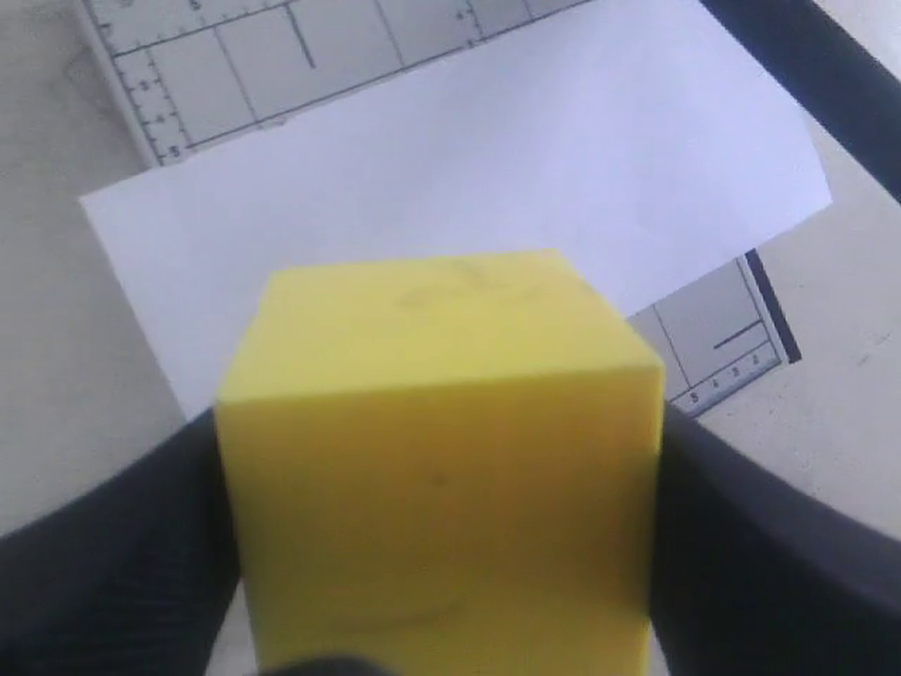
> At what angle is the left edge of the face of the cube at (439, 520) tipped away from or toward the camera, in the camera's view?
Toward by 7°.
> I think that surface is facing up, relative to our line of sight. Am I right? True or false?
False.
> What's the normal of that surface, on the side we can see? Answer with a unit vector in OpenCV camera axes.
x=0.12, y=0.32, z=-0.94
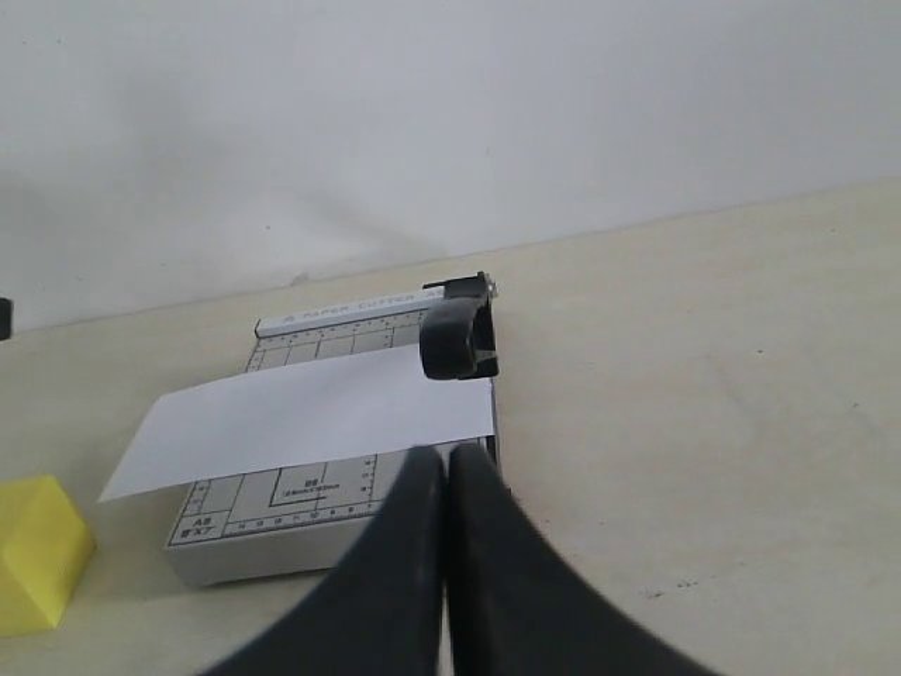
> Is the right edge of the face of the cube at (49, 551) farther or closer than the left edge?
Farther.
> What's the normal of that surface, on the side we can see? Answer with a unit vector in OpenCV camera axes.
x=0.98, y=-0.18, z=-0.07
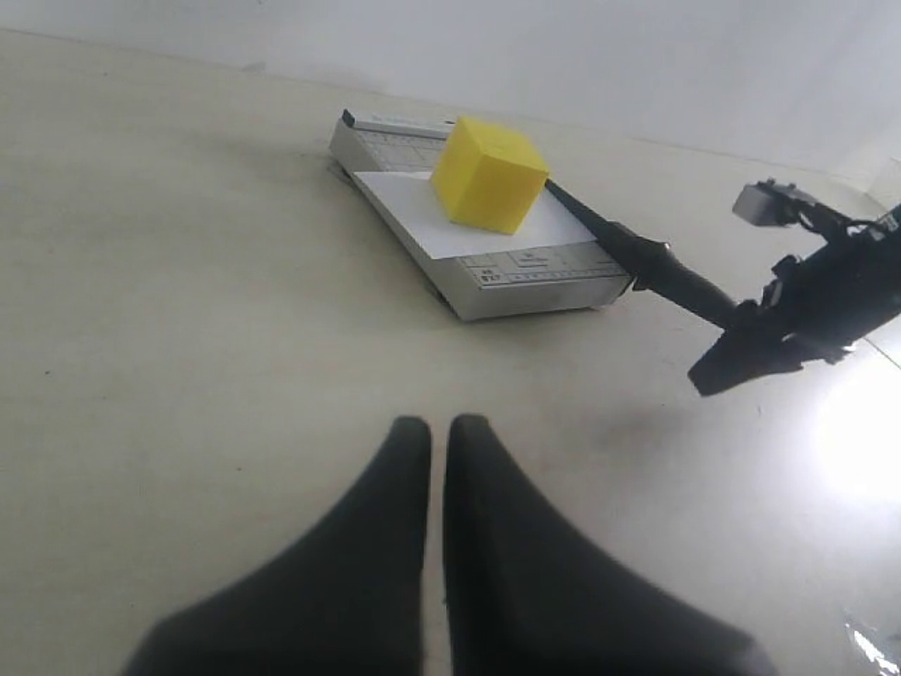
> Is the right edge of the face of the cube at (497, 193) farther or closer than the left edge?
Farther.
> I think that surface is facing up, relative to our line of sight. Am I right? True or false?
False.
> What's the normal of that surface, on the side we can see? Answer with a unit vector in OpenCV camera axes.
x=0.17, y=0.71, z=-0.69
